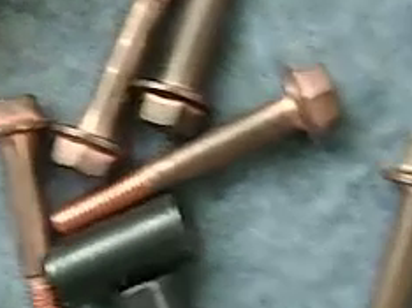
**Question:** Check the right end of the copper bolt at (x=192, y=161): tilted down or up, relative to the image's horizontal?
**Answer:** Up

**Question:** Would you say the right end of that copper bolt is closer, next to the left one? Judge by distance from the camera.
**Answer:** Yes

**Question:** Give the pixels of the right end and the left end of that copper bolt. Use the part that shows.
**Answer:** (x=337, y=92) and (x=53, y=226)

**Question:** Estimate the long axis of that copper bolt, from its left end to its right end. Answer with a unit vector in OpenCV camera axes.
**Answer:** x=0.90, y=-0.42, z=-0.14

